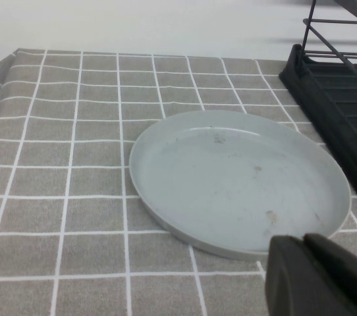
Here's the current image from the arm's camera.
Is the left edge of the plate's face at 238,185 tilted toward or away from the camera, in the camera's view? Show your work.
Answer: Normal (right, down, forward): [0.11, -0.78, -0.62]
Result: toward the camera
